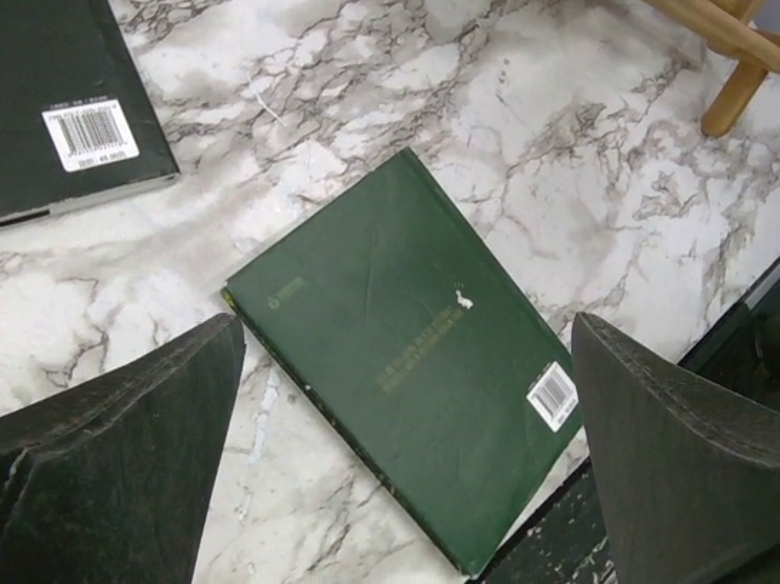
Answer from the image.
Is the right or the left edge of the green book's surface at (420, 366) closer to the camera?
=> Left
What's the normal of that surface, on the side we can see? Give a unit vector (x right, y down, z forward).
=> x=0.42, y=-0.20, z=-0.89
